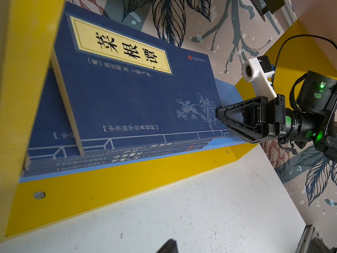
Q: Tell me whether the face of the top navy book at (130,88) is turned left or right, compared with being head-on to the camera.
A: right
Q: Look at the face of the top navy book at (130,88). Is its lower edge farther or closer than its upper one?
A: closer
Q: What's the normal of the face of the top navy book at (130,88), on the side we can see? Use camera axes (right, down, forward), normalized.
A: (0.51, -0.35, -0.78)
